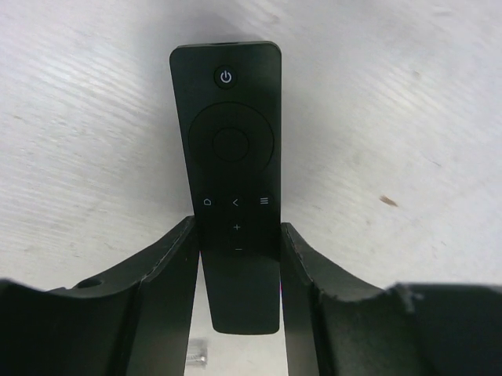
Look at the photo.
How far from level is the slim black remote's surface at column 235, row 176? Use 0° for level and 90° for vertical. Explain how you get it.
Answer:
Normal (right, down, forward): (-0.02, 0.49, -0.87)
Up: (0.14, 0.53, -0.84)
Result: 9 deg
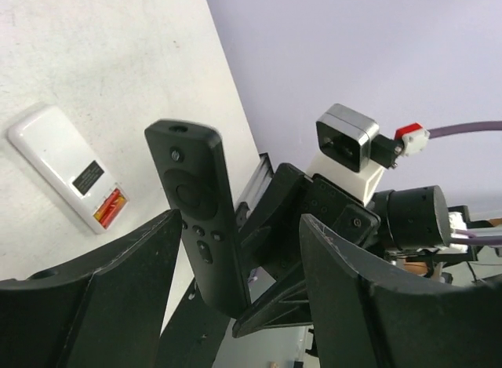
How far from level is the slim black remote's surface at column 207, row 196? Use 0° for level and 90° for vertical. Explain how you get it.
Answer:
Normal (right, down, forward): (-0.36, 0.63, -0.69)
Up: (0.91, -0.13, -0.40)
Result: 82 deg
